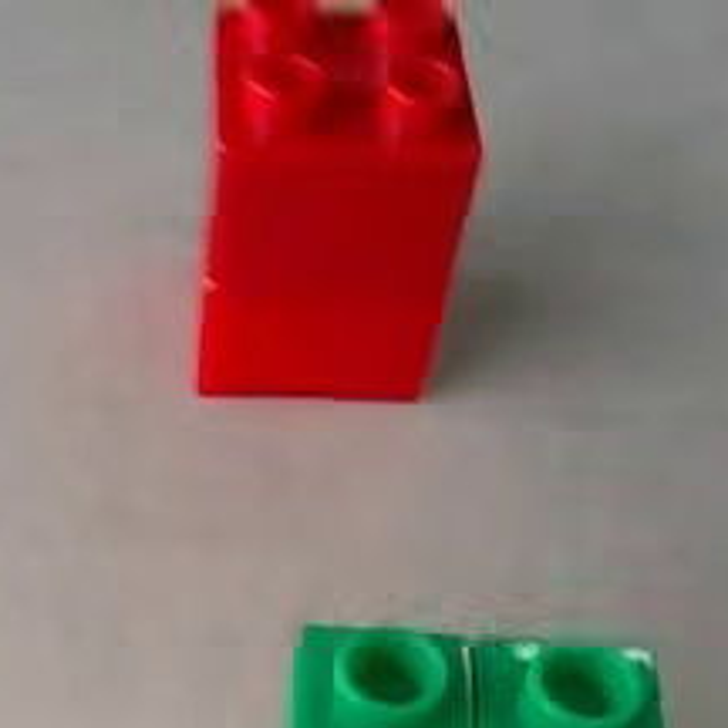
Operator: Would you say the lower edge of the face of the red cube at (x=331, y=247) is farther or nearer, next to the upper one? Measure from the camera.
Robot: farther
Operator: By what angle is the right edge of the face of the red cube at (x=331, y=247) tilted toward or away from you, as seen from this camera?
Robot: away by 5°
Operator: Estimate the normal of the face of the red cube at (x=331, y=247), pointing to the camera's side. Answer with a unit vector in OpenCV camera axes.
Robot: [0.09, 0.52, -0.85]
